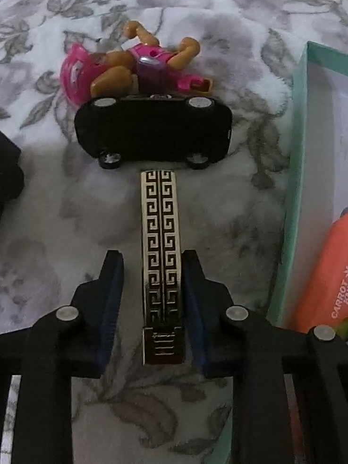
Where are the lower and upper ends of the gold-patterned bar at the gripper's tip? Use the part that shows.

(166, 364) and (155, 170)

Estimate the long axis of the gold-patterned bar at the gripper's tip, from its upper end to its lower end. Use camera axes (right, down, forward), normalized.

(0.07, 0.97, -0.22)

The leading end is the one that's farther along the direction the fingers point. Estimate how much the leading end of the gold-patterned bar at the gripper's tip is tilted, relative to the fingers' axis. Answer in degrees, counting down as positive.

-52

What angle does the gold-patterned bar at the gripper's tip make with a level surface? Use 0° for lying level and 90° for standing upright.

2 deg

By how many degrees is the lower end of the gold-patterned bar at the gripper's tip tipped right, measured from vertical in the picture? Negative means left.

3

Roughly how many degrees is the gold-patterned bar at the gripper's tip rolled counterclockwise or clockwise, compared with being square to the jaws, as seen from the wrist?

3 deg counterclockwise

